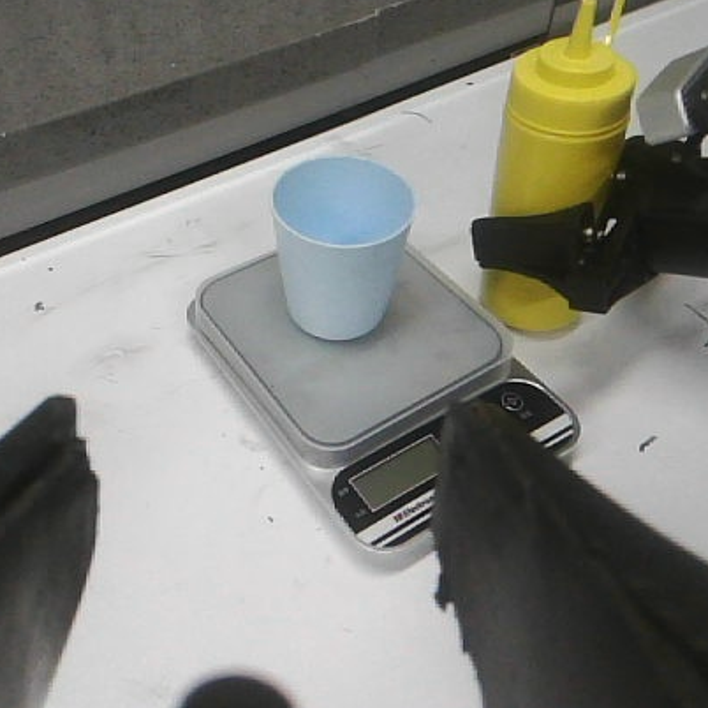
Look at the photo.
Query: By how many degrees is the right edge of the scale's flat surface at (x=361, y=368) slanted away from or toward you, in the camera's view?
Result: 5° away.
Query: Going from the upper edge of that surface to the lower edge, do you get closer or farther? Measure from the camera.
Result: Closer.
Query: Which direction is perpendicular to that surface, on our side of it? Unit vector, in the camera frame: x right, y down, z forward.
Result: x=0.07, y=-0.65, z=-0.76
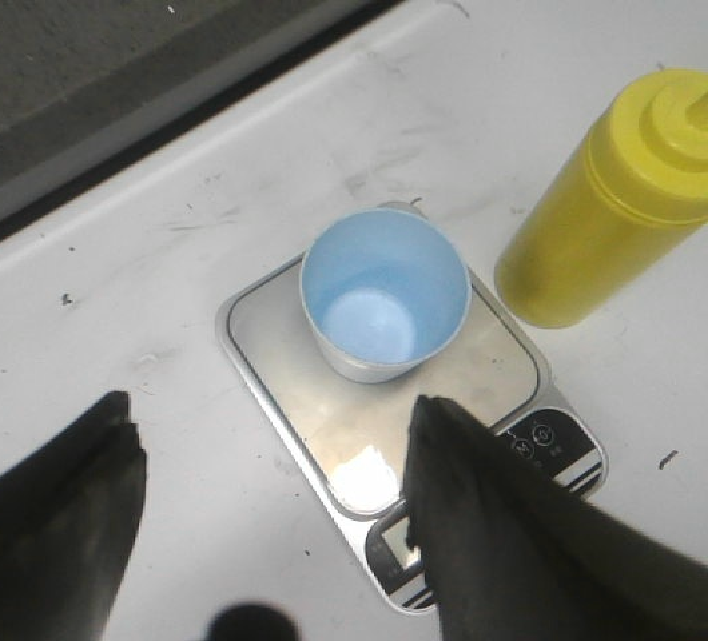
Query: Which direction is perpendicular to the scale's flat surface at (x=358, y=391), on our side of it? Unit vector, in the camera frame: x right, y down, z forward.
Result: x=0.07, y=-0.27, z=-0.96
